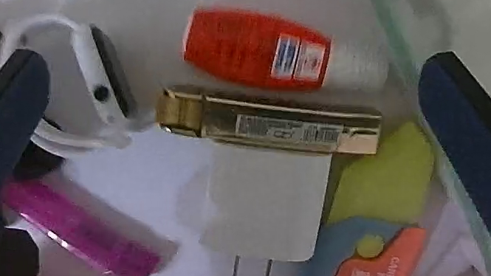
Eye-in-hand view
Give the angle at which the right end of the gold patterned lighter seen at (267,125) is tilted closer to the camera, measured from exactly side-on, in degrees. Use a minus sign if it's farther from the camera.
1

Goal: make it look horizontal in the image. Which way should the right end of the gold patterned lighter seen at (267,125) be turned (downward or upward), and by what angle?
Turn it up by 8 deg.

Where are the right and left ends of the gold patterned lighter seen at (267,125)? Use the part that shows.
(380,136) and (155,106)

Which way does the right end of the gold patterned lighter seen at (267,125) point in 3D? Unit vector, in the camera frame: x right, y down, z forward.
(0.99, 0.16, -0.06)

